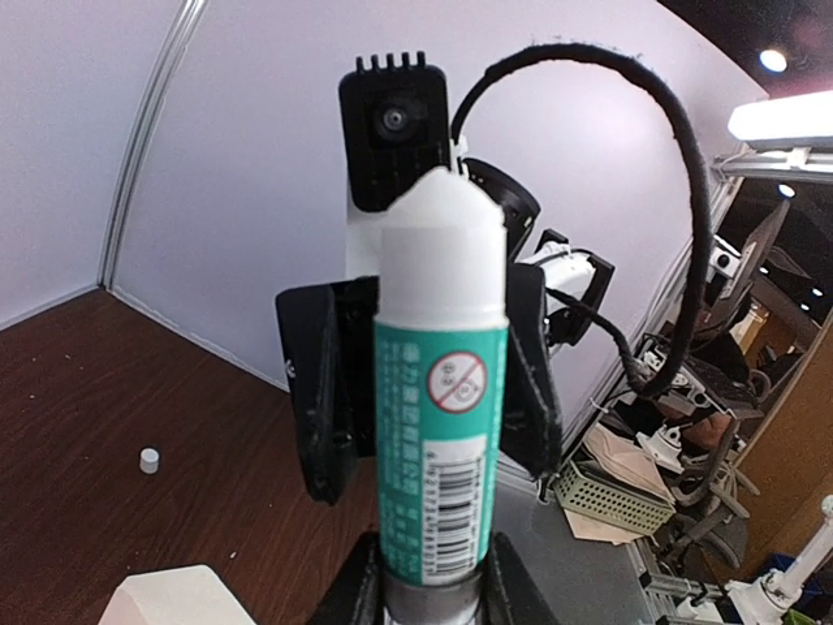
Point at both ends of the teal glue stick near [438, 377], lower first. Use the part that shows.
[435, 585] and [440, 168]
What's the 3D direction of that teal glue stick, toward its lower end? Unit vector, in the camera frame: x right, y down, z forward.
[0.00, 0.99, 0.13]
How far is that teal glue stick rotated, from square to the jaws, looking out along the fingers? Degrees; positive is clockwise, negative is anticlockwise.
0
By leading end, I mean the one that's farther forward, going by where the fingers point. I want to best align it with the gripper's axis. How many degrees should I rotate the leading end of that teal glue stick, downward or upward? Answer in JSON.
{"turn": "down", "degrees": 75}
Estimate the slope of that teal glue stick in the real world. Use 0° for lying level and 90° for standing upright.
62 degrees.
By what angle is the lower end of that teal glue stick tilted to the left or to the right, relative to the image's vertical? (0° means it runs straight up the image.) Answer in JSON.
{"direction": "left", "degrees": 1}
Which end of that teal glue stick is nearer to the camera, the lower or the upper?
The upper end.
